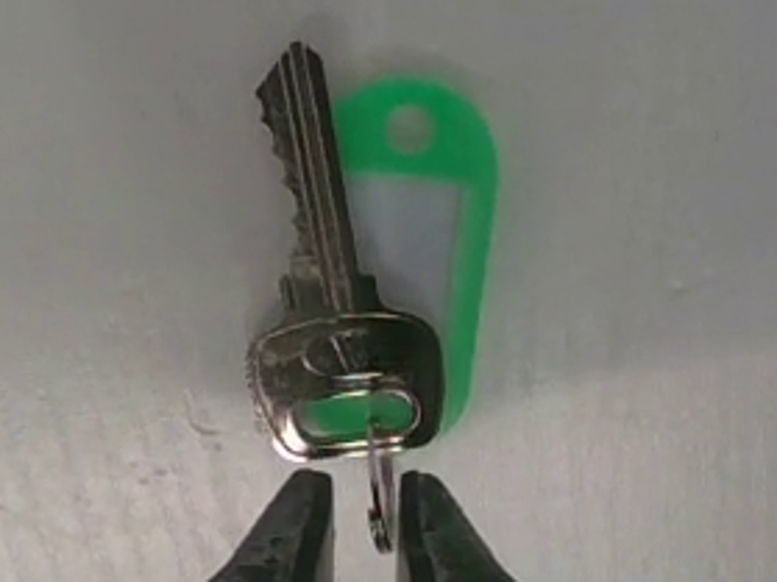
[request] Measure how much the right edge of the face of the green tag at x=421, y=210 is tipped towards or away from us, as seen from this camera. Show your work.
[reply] Normal (right, down, forward): x=0.05, y=0.37, z=-0.93
Result: Away from us by 4 degrees
